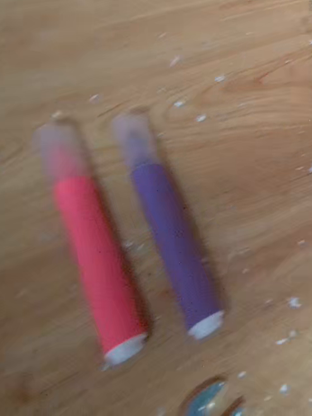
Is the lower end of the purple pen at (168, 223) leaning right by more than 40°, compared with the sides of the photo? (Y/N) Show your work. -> Ends: lower (213, 331); upper (123, 114)
Result: N
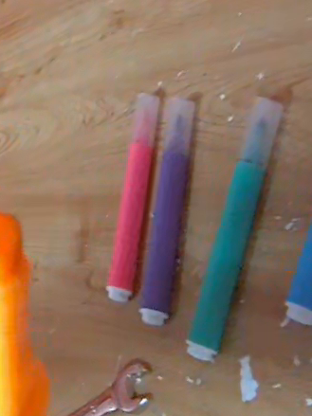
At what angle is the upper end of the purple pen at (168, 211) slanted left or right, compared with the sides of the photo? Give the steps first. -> Ends: upper (182, 98); lower (153, 326)
Result: 7° right
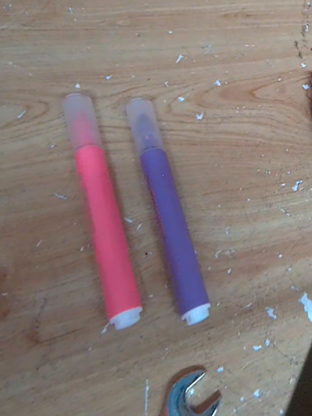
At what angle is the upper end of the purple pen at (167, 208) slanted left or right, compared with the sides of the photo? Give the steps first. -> Ends: upper (137, 97); lower (198, 322)
Result: 15° left
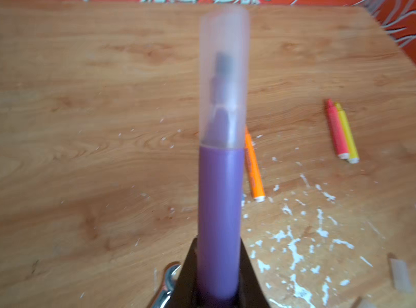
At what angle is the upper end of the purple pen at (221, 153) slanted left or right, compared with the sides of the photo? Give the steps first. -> Ends: upper (225, 5); lower (217, 307)
Result: 2° right
